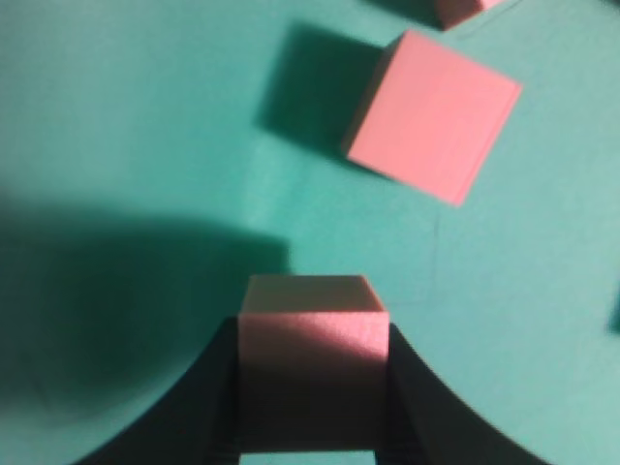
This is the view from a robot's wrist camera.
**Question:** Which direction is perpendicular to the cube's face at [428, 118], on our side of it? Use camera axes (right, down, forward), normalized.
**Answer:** [0.03, 0.25, -0.97]

